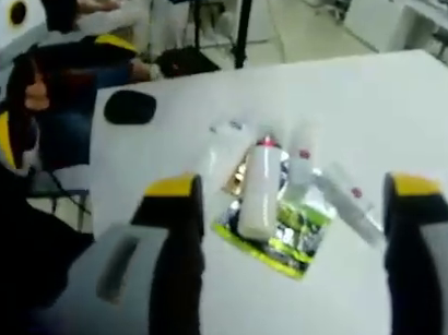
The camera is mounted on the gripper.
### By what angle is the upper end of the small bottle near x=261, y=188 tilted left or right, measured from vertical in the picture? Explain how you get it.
Ends: upper x=267, y=135; lower x=257, y=240
Result: 6° right

